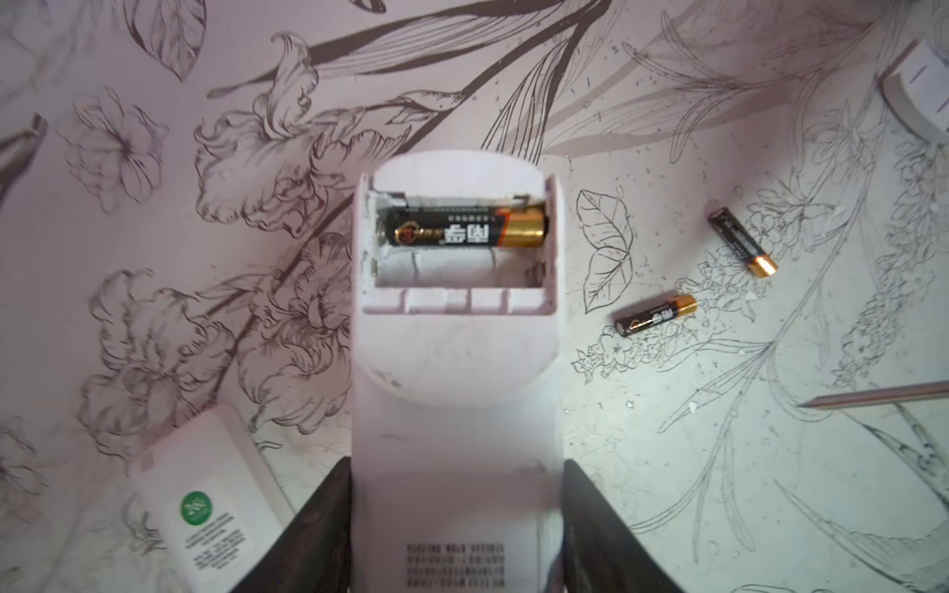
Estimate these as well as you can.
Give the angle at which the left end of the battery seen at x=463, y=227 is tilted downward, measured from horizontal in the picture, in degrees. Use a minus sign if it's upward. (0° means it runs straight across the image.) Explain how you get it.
Ends: left x=381, y=228; right x=546, y=227
Result: 0
